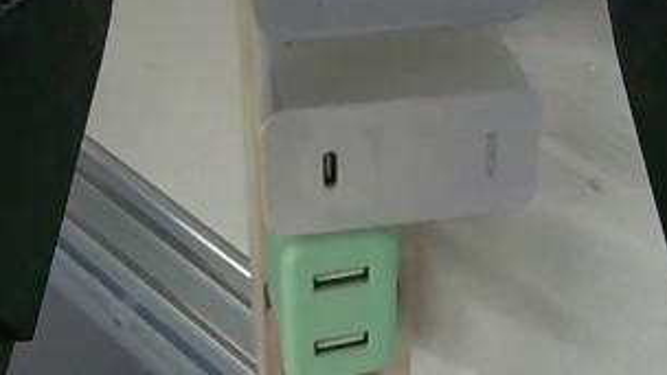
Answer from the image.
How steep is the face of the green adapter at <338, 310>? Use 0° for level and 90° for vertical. 43 degrees
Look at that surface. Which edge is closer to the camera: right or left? the left edge
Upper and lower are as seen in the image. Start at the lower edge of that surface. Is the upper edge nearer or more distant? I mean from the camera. nearer
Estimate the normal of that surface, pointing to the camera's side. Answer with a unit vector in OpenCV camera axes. x=0.17, y=0.65, z=-0.74
